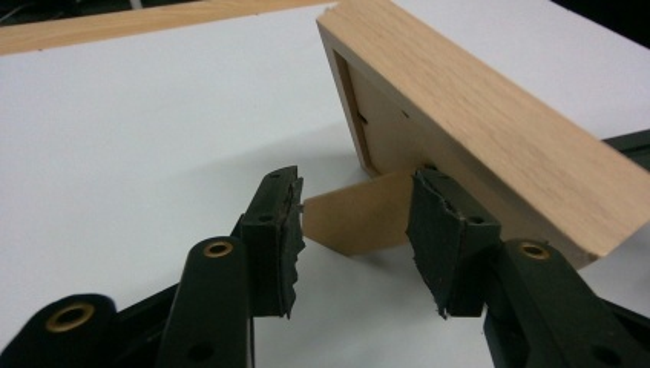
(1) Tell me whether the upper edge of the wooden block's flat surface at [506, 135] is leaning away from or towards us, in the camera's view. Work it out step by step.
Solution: Normal (right, down, forward): [-0.20, -0.44, -0.88]
Result: Away from us.
